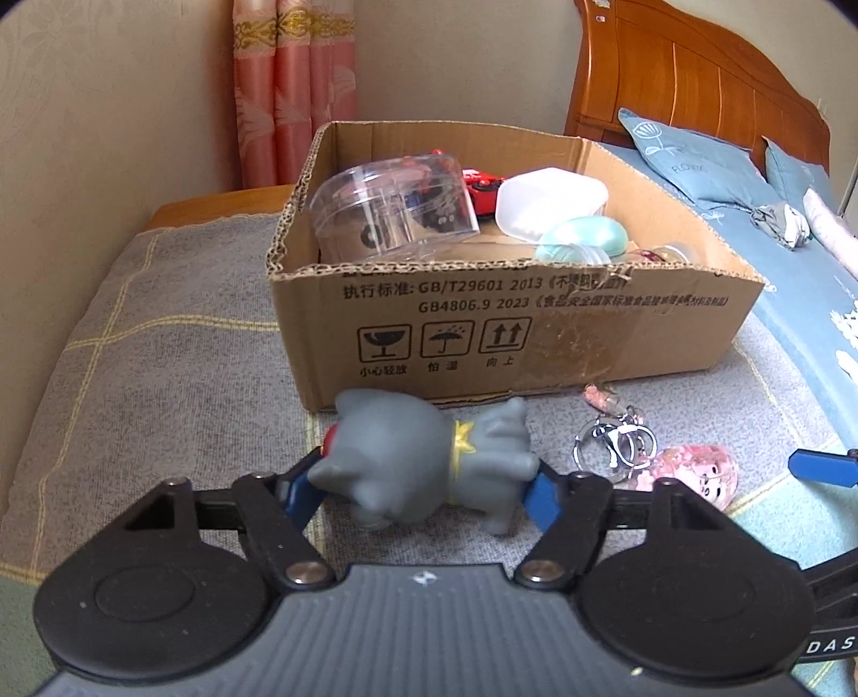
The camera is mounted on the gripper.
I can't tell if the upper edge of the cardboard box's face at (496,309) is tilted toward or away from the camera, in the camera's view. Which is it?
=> Toward the camera
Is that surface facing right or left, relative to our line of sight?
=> Right
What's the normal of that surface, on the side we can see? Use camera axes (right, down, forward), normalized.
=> [0.17, 0.70, -0.69]
